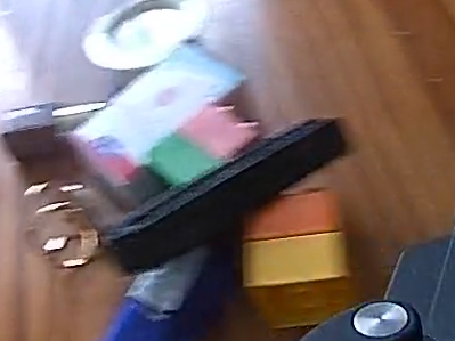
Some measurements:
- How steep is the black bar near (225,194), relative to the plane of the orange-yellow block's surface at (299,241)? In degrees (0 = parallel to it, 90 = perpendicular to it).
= 5°
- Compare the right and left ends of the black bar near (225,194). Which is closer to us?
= Left
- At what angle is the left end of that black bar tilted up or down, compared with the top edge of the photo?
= 31° down
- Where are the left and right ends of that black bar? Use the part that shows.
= (111,264) and (342,124)
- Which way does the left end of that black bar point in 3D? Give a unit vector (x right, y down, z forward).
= (-0.84, 0.49, -0.23)
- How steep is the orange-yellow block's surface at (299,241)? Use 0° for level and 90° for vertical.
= 1°
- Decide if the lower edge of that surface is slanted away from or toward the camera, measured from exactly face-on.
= Toward
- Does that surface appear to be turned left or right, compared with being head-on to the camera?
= Left
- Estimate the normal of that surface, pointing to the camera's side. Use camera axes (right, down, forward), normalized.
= (-0.27, -0.62, -0.73)
